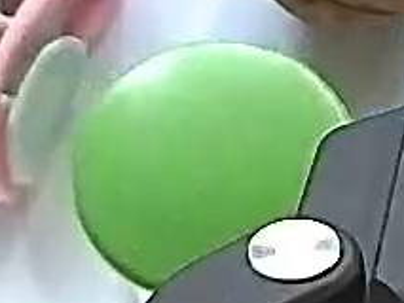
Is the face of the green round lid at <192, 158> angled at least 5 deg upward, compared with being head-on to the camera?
Yes.
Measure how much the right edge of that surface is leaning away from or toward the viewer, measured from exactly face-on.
Toward the viewer by 10 deg.
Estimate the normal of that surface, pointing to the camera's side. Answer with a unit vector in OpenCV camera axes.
(-0.16, -0.38, -0.91)
